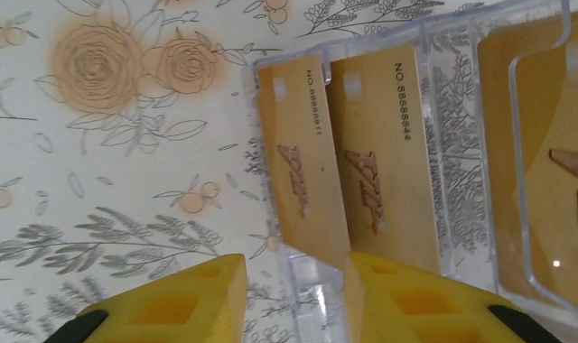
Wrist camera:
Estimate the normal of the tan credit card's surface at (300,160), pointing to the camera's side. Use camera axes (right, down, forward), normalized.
x=-0.81, y=0.27, z=-0.53
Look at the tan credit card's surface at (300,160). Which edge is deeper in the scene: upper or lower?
The lower edge
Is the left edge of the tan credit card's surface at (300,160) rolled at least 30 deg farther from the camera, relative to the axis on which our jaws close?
Yes
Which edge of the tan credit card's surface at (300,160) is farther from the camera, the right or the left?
The left edge
